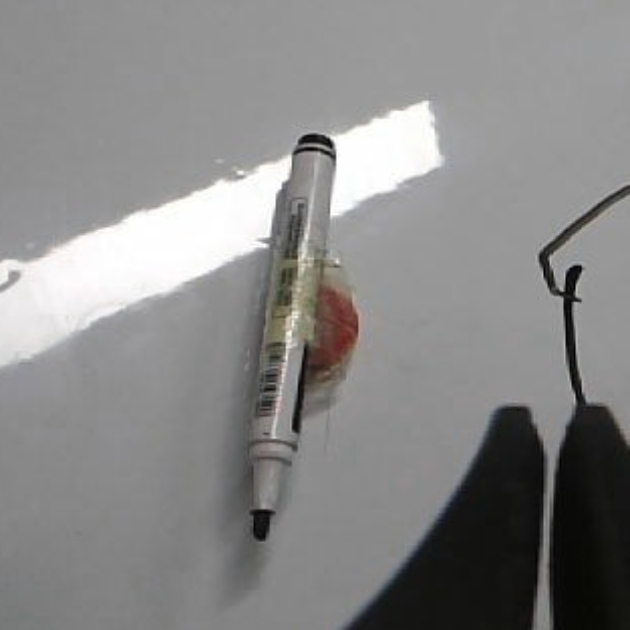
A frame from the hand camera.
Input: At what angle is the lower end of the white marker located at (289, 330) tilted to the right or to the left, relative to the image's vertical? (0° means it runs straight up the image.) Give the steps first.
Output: Ends: lower (258, 540); upper (316, 134)
Result: Left by 8°
